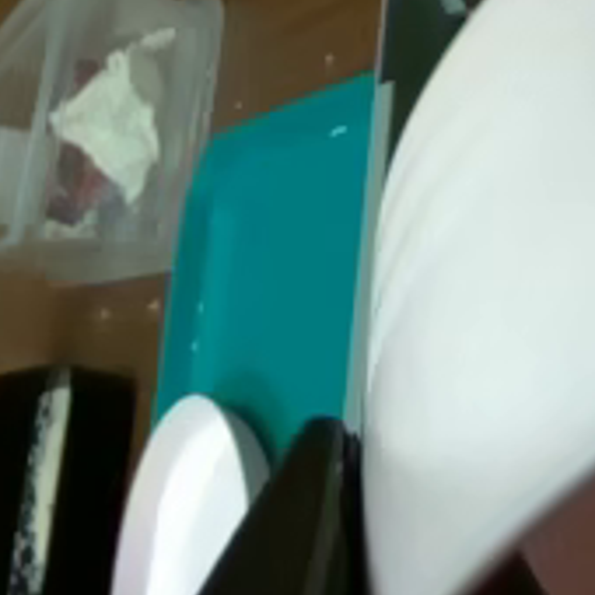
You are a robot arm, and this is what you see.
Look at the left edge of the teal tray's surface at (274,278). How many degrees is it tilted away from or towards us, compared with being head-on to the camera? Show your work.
Normal (right, down, forward): x=-0.90, y=-0.15, z=-0.42
Result: 66° away from us

